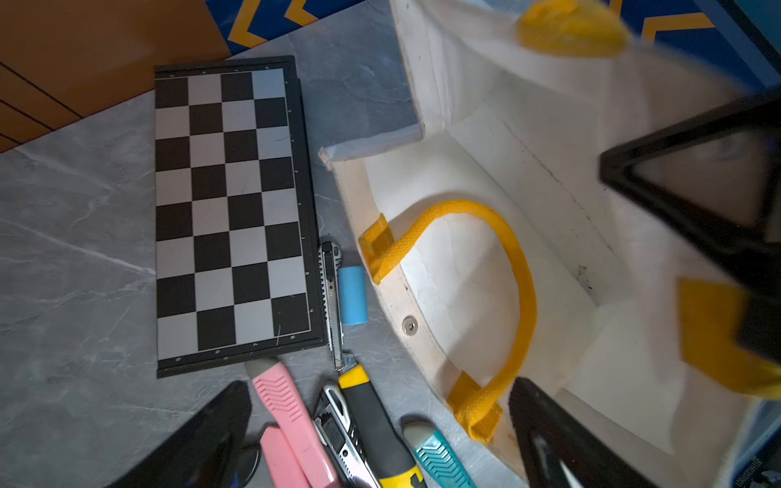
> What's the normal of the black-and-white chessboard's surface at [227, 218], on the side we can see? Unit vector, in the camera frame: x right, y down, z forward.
(0.12, -0.20, -0.97)
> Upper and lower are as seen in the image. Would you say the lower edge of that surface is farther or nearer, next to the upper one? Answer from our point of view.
Nearer
